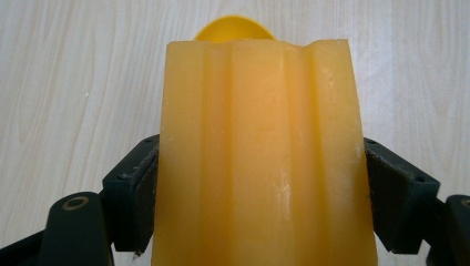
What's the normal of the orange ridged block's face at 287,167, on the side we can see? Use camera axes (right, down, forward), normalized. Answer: x=0.06, y=-0.18, z=-0.98
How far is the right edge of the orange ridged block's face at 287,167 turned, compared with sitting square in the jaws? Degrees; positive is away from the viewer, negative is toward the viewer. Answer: 3
